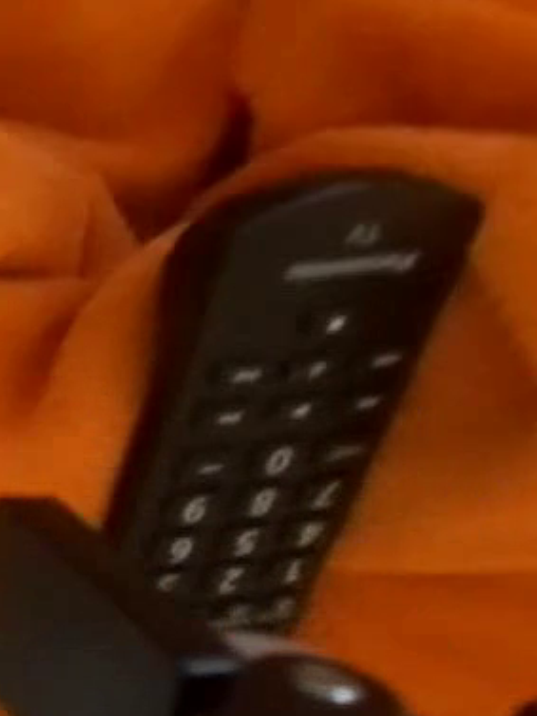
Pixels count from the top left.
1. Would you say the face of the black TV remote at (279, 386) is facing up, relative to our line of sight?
no
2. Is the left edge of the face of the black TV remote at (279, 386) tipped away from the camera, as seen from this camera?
no
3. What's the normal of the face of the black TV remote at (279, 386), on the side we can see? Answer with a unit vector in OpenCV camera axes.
x=0.53, y=0.50, z=-0.68
